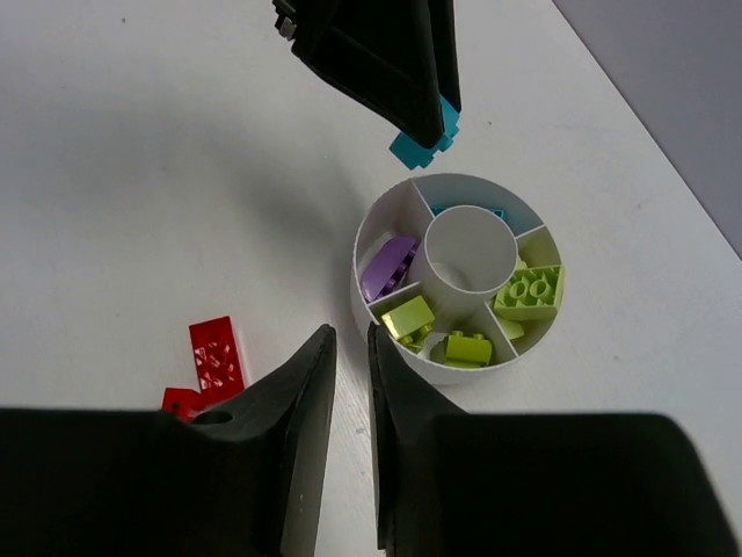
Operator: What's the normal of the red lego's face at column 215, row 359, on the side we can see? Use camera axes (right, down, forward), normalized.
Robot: (0.11, -0.38, -0.92)
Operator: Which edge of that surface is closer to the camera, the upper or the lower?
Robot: Lower.
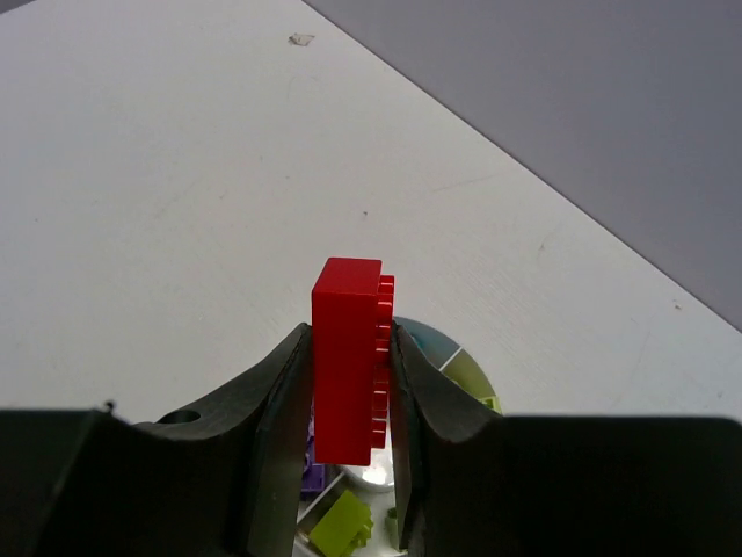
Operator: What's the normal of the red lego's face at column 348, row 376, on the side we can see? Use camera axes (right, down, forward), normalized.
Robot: (0.03, 0.33, -0.94)
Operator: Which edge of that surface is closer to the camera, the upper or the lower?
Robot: Upper.
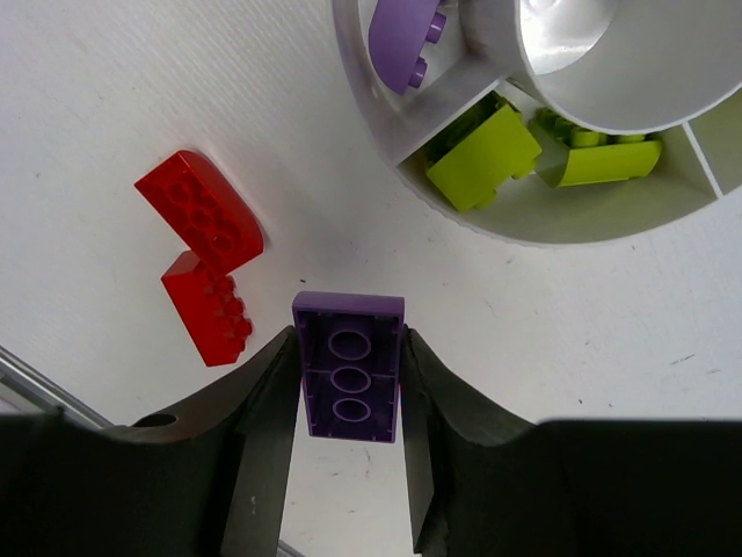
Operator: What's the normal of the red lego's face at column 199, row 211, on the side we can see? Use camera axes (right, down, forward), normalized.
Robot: (-0.04, 0.51, -0.86)
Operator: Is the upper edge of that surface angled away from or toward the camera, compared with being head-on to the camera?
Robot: Toward.
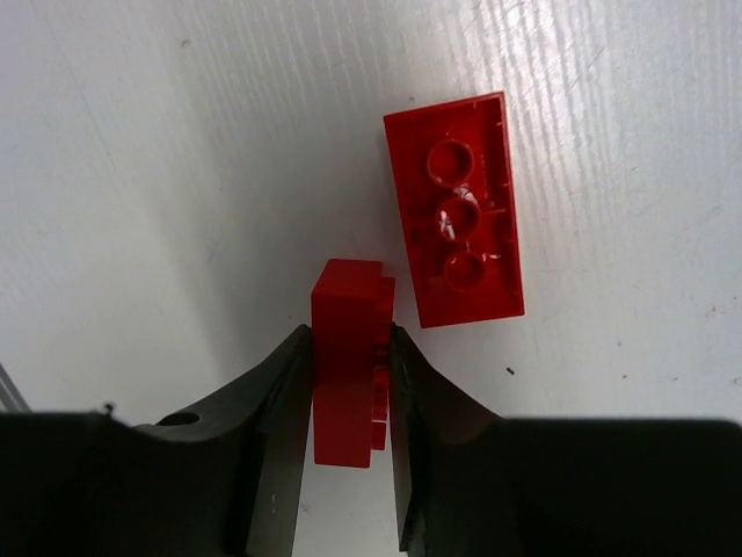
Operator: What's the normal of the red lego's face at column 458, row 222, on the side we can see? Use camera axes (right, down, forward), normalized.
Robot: (-0.13, 0.33, -0.93)
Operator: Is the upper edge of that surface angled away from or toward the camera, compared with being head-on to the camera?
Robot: Toward.
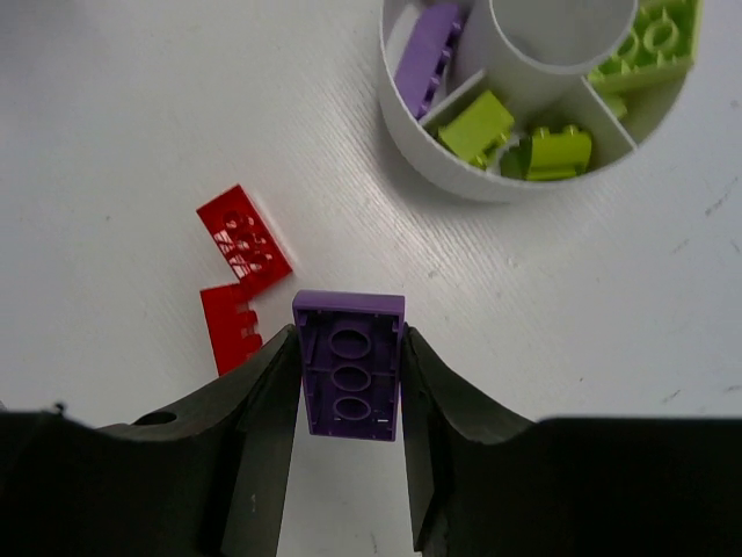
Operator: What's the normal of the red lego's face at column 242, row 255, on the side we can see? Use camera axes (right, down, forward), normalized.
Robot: (0.04, 0.01, -1.00)
